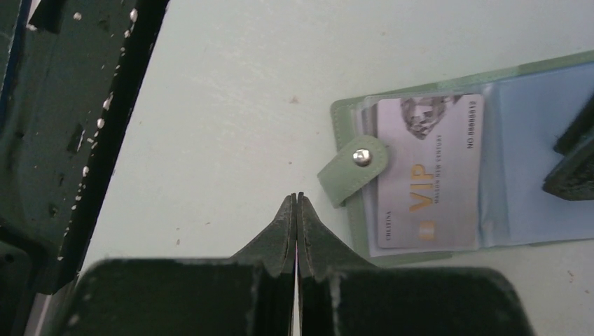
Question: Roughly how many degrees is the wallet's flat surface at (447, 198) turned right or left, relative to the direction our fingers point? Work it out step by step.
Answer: Normal (right, down, forward): (-0.01, 0.23, -0.97)
Fingers: (0.00, -0.78, 0.63)
Result: 0 degrees

